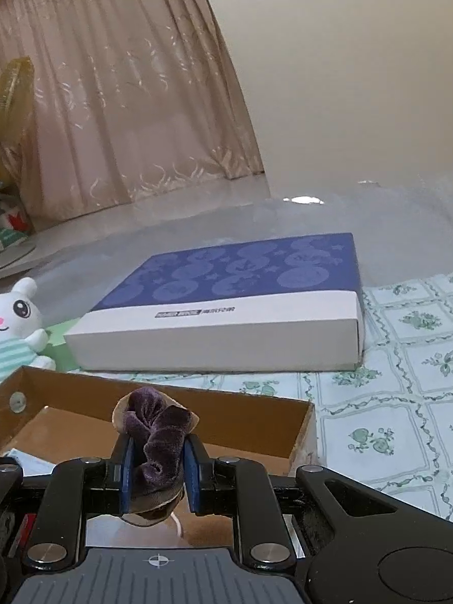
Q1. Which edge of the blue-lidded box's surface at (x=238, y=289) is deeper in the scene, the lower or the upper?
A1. the upper edge

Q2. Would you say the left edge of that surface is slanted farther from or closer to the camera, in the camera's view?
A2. farther

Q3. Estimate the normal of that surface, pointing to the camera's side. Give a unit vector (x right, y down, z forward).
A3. (-0.22, -0.88, -0.41)

